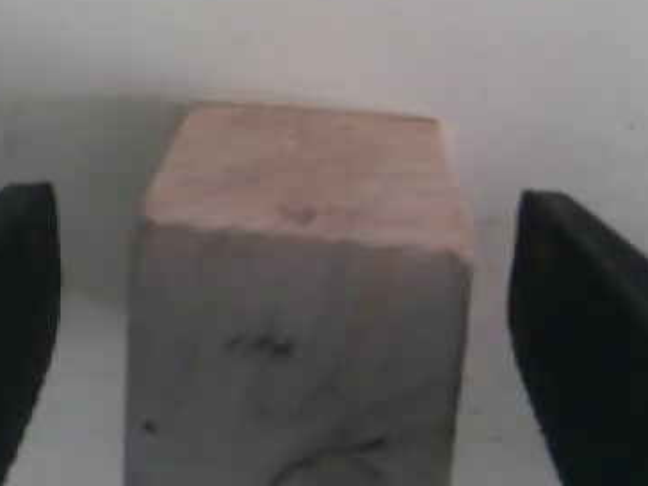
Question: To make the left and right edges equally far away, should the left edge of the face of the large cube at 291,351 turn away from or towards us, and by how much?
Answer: Turn it 6 degrees towards us.

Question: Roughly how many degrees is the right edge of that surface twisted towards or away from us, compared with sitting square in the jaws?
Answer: 6 degrees towards.

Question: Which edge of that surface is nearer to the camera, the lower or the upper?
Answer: Upper.

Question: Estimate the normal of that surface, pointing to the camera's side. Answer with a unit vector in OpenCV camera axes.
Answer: (-0.06, 0.46, -0.89)

